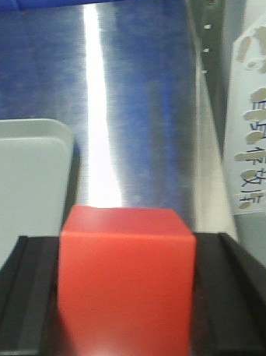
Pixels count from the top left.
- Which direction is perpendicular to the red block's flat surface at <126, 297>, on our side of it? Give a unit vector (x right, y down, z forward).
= x=0.10, y=0.20, z=-0.97
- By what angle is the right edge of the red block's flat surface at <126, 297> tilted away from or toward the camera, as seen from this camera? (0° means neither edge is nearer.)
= 5 degrees away.
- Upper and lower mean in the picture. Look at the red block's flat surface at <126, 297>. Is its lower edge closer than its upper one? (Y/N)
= N
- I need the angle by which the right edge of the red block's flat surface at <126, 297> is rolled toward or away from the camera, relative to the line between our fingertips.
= 3 degrees away.
